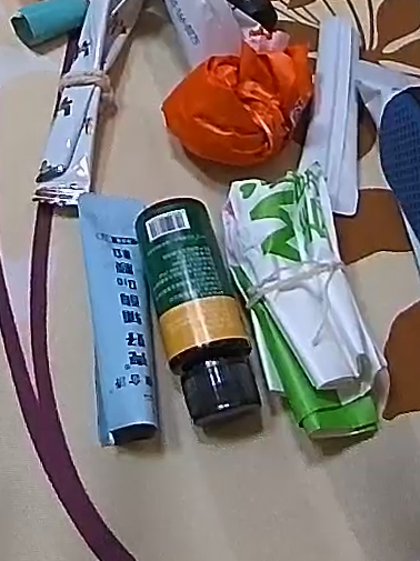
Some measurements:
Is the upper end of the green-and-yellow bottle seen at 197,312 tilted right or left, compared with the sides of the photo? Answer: left
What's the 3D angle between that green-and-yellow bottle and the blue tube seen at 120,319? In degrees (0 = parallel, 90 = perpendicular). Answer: 14°
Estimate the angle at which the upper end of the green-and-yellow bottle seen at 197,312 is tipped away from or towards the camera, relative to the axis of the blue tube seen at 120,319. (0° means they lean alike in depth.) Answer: 12° towards the camera
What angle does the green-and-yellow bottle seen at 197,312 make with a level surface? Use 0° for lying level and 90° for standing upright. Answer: 5°
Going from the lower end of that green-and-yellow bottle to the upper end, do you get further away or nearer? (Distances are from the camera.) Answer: further away
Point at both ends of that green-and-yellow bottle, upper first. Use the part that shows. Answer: 162,200 and 232,422
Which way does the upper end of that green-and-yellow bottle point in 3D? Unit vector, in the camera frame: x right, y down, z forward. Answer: (-0.30, -0.89, 0.34)
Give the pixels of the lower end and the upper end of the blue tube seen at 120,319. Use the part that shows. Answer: 134,445 and 106,192
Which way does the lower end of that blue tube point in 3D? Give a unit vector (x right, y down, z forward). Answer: (0.19, 0.82, -0.54)
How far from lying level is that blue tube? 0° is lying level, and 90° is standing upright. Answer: 6°
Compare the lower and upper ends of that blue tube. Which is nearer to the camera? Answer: the lower end
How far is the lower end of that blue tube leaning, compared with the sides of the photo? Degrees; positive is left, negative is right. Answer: -6
